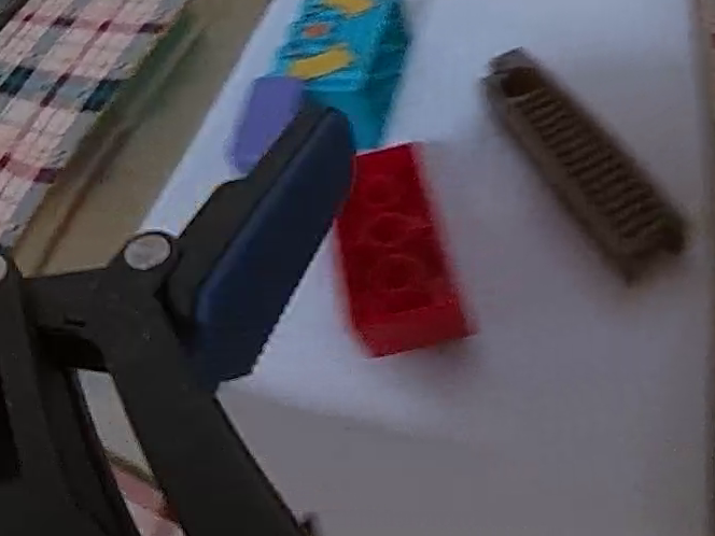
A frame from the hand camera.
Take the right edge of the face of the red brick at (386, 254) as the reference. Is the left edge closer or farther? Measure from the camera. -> Farther.
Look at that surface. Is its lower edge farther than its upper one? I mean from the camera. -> Nope.
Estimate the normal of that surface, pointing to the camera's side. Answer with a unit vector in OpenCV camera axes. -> [-0.28, -0.55, -0.79]
